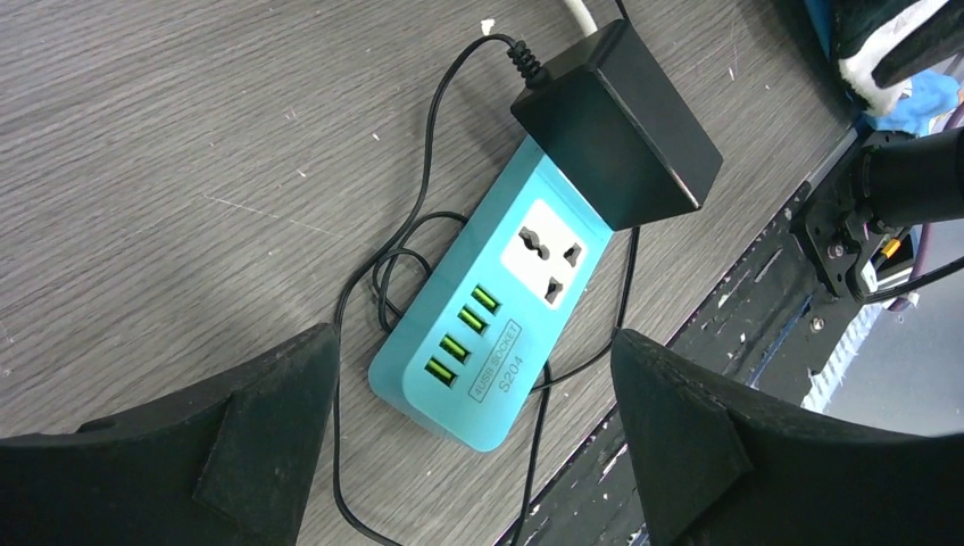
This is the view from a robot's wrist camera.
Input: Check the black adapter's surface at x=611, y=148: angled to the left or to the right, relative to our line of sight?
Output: Left.
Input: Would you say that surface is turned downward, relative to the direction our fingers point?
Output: Yes.
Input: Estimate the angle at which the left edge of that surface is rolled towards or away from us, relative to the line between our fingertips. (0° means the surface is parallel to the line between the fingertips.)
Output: 29 deg away.
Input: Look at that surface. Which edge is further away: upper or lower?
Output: Lower.
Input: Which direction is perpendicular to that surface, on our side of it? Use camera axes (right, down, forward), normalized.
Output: x=-0.49, y=0.75, z=-0.45
